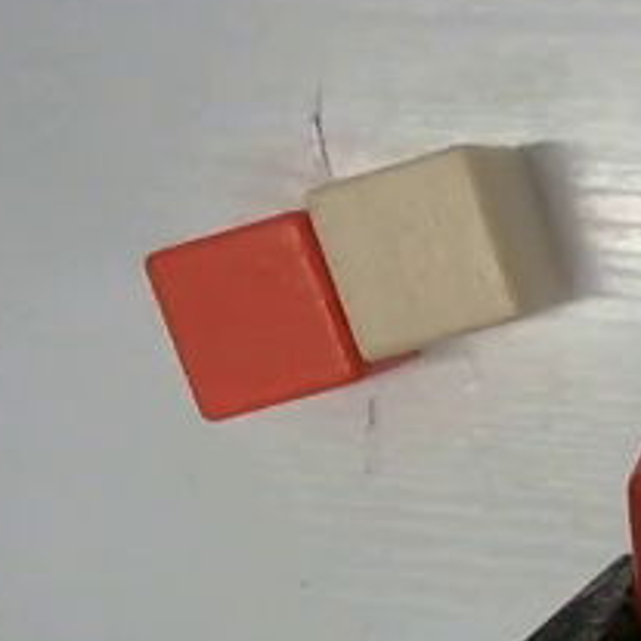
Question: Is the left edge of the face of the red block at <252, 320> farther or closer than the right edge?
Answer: farther

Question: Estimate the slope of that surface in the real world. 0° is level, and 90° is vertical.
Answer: 1 degree

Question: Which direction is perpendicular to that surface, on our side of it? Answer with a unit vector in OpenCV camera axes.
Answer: x=-0.40, y=0.09, z=-0.91

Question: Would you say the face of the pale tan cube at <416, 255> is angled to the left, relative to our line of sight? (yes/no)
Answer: yes

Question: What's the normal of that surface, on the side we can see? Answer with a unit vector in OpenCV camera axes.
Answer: x=-0.39, y=0.07, z=-0.92

